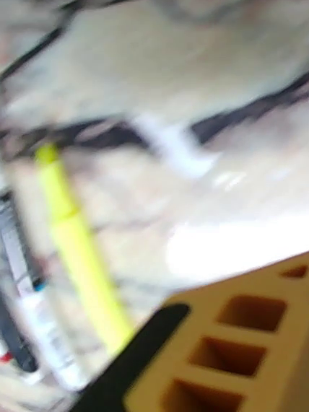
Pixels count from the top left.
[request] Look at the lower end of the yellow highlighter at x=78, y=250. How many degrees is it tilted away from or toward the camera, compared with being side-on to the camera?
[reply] 22° away
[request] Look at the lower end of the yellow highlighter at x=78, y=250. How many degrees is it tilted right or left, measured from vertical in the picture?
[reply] 23° right
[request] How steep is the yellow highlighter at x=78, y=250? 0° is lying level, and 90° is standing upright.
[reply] 3°
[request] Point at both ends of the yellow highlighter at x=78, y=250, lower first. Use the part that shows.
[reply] x=127, y=349 and x=42, y=144
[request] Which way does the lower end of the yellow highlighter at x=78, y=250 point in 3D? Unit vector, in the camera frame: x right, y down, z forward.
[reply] (0.26, 0.91, 0.32)
